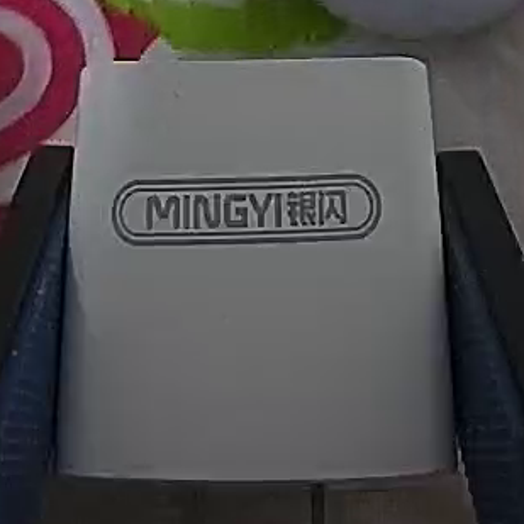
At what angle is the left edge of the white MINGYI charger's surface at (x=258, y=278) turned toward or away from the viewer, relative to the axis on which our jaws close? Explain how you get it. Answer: Normal (right, down, forward): x=-0.05, y=-0.26, z=-0.96
Line between the fingertips: x=1.00, y=0.00, z=0.01
Result: Away from the viewer by 3 deg.
